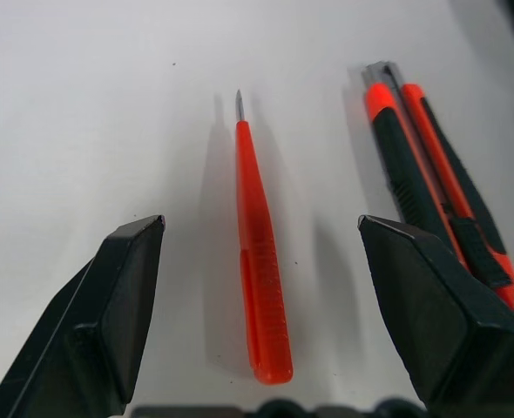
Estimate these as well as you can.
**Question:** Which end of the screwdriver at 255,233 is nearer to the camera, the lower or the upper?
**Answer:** the lower end

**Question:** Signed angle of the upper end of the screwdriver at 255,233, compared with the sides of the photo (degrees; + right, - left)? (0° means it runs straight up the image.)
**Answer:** -7

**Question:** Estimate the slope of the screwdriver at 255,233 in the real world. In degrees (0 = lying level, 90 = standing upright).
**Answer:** 3 degrees

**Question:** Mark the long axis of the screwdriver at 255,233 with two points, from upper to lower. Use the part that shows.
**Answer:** 238,90 and 273,384

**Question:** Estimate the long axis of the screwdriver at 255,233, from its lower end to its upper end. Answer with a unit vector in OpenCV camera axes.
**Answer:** x=-0.11, y=-0.88, z=0.46

